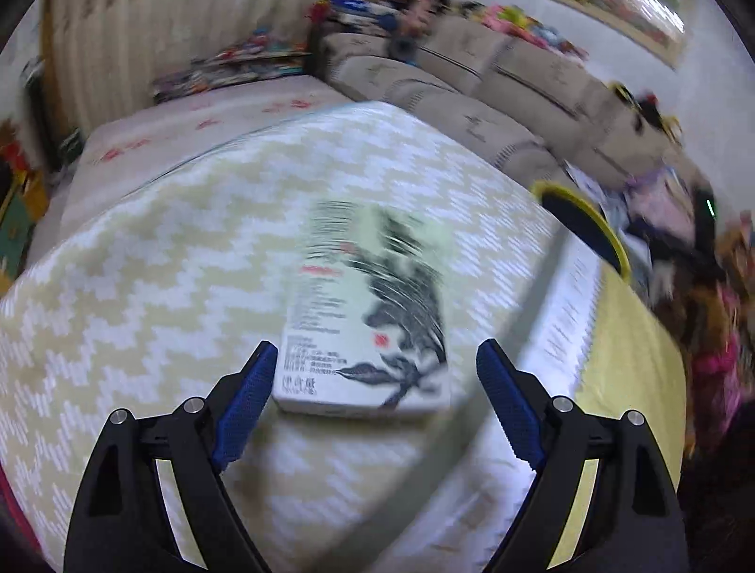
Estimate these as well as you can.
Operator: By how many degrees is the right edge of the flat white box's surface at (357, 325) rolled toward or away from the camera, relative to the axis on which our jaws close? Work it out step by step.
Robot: Normal (right, down, forward): (0.21, -0.58, -0.79)
Line between the fingertips: (1.00, 0.01, 0.02)
Result: away by 11 degrees
